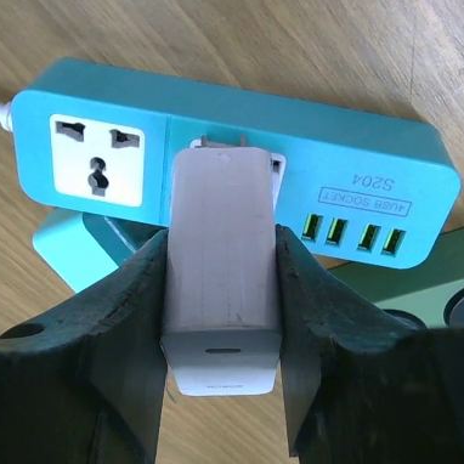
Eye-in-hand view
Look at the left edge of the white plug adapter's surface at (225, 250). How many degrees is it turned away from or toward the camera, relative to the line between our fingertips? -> 0 deg
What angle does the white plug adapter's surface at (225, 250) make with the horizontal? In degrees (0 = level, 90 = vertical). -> 73 deg
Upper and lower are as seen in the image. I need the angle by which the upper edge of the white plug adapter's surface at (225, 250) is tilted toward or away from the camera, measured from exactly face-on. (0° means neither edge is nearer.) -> 31 deg away
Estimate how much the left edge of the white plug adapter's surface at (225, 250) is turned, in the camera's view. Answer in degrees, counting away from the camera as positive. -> 2
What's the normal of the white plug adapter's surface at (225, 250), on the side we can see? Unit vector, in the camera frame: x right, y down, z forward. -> [-0.02, -0.55, -0.84]
